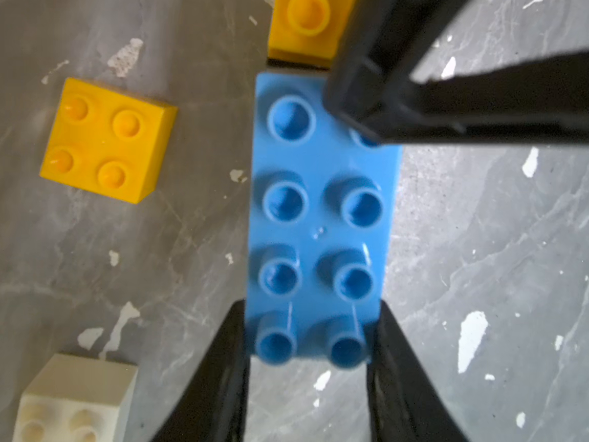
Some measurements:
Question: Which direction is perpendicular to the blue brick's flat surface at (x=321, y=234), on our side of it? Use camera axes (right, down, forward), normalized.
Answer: [0.00, 0.41, -0.91]

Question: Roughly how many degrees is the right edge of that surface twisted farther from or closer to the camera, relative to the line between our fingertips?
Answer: 1 deg farther

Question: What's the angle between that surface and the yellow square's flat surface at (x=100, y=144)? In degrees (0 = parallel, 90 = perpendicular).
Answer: 7 deg

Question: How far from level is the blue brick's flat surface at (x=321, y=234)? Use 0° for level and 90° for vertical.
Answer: 9 deg

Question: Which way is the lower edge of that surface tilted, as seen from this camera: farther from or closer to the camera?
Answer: farther

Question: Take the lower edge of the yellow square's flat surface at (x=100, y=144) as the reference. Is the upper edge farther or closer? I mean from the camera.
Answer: closer

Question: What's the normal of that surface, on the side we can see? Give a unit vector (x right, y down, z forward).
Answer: [0.10, 0.35, -0.93]

